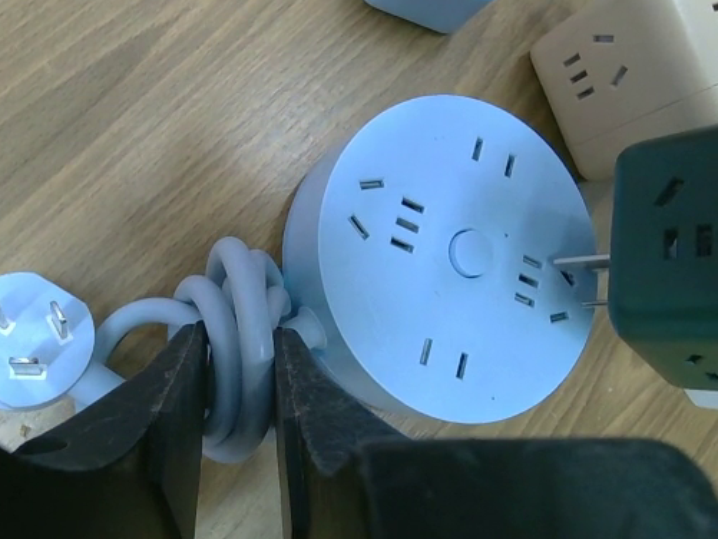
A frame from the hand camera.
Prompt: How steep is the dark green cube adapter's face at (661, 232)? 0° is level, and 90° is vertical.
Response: 69 degrees.

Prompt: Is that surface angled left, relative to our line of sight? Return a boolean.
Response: True

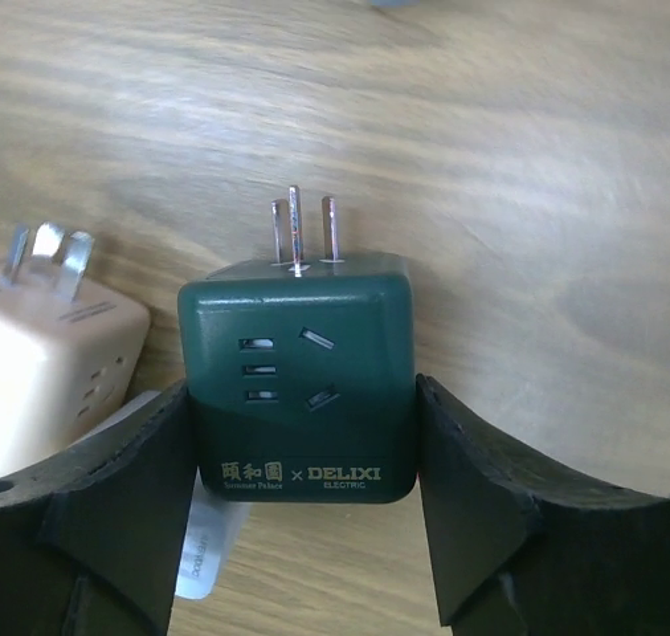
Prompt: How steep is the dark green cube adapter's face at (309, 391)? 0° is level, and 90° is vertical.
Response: 1 degree.

